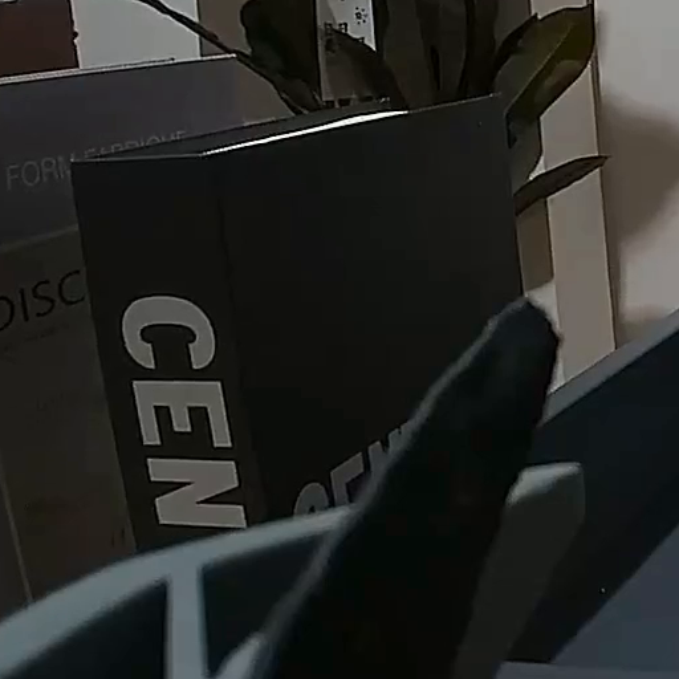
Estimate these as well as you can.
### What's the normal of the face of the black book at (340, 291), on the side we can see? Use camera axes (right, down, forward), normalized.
(0.82, 0.01, -0.57)

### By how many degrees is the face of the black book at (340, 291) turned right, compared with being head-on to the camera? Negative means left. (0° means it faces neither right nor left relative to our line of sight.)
55

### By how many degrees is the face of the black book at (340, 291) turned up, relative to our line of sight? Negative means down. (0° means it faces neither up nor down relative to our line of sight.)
0

